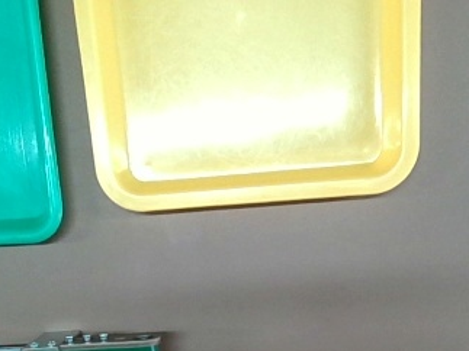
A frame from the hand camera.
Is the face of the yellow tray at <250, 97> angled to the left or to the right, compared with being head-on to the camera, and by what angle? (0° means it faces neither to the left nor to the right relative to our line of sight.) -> 0 degrees
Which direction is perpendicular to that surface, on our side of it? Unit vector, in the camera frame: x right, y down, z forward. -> x=-0.03, y=-0.03, z=-1.00
